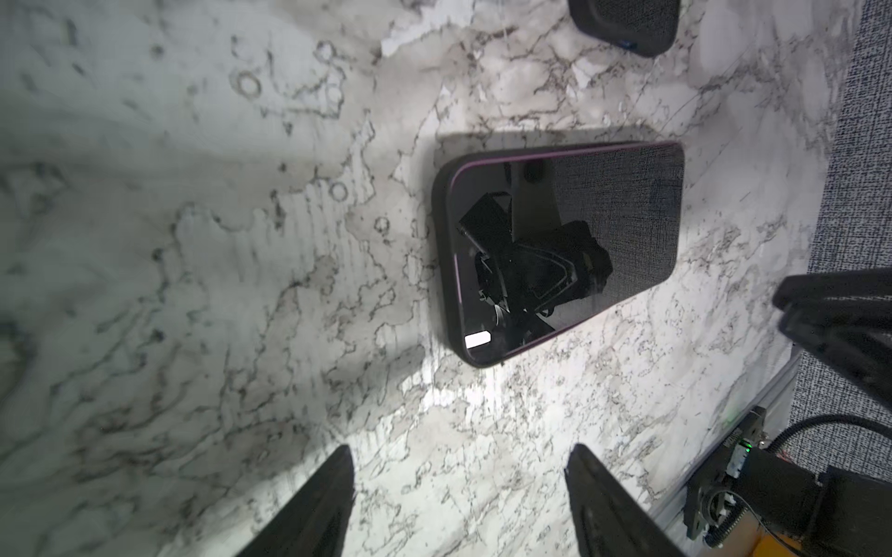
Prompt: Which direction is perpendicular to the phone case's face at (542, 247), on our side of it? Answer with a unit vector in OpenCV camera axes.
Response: [0.49, 0.17, -0.86]

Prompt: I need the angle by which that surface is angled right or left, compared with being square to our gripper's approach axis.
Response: 31° right

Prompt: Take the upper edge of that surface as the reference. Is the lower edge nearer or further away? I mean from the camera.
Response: further away

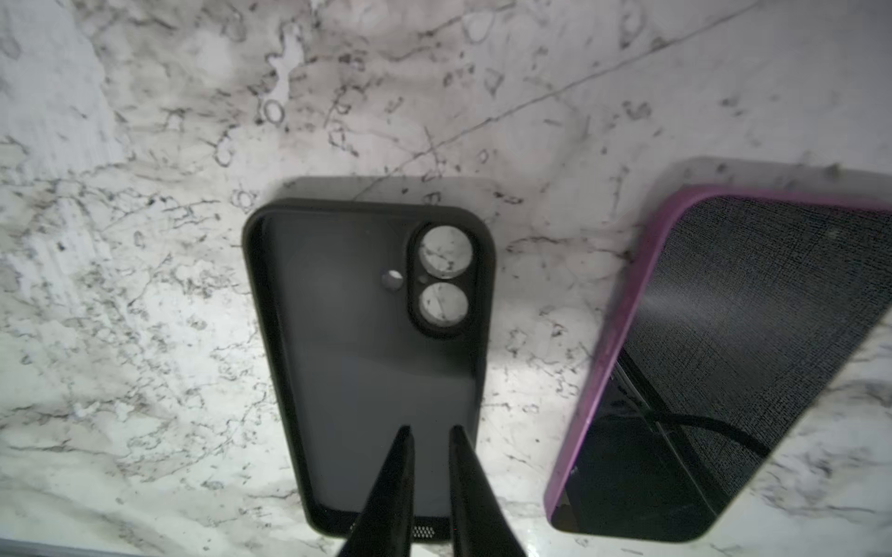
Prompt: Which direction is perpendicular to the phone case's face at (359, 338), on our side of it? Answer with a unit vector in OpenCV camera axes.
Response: [0.03, 0.43, -0.90]

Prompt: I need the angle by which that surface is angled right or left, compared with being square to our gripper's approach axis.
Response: 1° left

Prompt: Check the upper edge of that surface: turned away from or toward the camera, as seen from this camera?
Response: toward the camera

